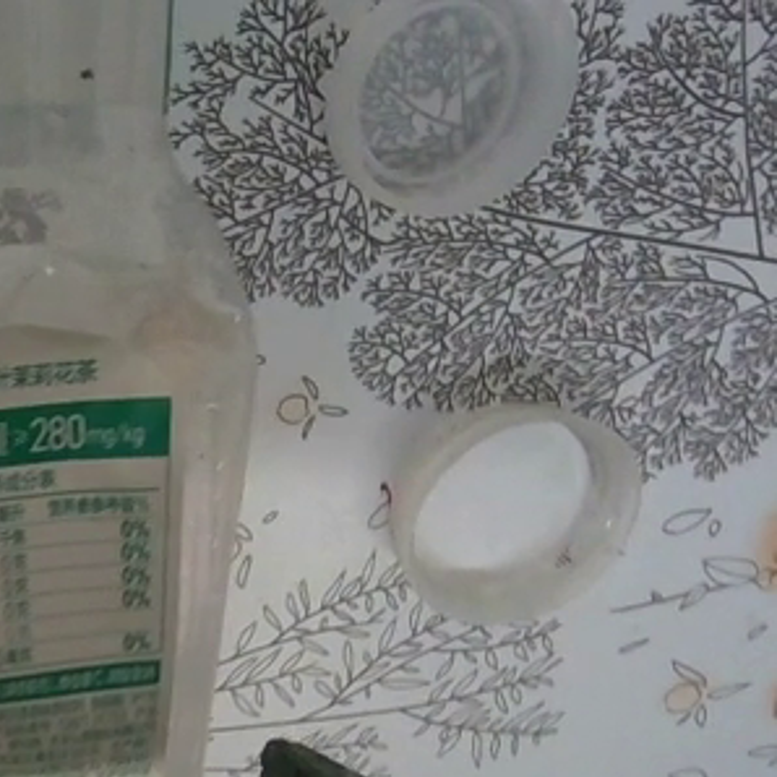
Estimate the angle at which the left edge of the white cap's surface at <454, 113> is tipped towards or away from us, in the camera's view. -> towards by 26 degrees
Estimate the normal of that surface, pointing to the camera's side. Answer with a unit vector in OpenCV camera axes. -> (0.40, 0.30, -0.87)
